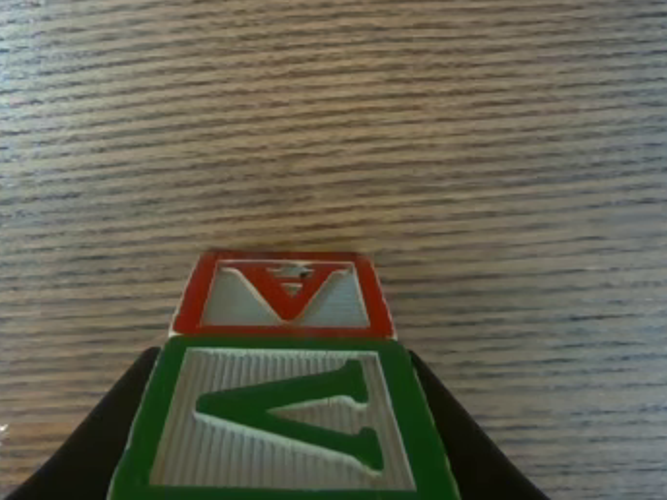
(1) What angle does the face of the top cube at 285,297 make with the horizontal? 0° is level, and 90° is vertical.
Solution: 89°
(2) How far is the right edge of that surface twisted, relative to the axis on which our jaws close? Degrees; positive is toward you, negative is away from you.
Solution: -1
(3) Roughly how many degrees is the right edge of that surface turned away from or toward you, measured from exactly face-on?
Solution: 3° away
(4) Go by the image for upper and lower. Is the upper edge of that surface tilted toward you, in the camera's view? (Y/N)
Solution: N
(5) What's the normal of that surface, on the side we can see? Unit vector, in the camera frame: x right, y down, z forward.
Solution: (0.04, -0.94, -0.33)
